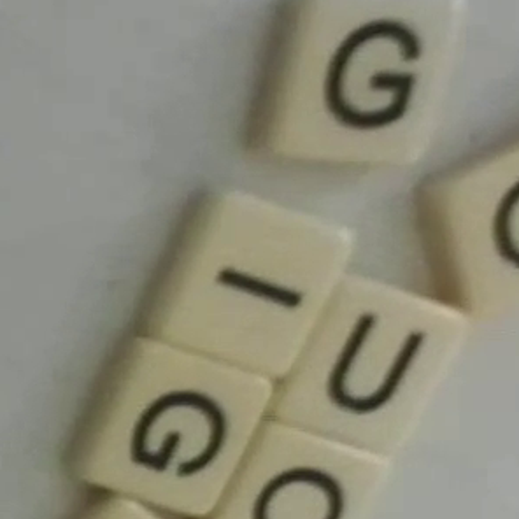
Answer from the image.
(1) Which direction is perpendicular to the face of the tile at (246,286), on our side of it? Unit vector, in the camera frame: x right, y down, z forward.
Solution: x=0.53, y=0.12, z=-0.84
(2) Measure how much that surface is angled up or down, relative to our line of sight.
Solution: 9° down.
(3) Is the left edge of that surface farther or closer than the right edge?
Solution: Closer.
